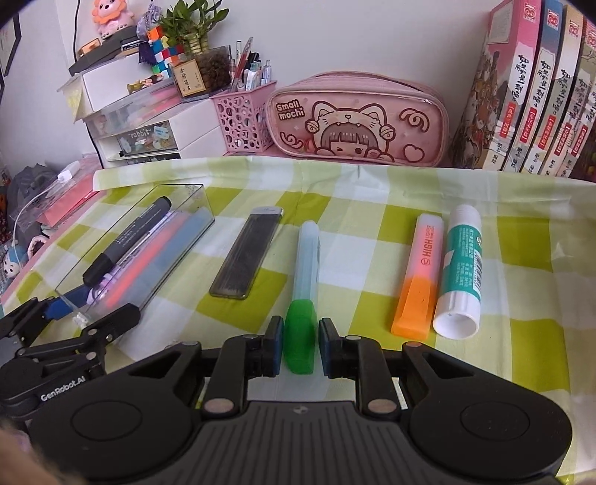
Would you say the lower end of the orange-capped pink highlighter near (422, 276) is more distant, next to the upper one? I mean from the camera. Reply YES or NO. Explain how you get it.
Ends: lower (408, 338); upper (430, 214)
Axis, upper to lower (right, down, forward): [-0.42, 0.64, -0.64]
Result: NO
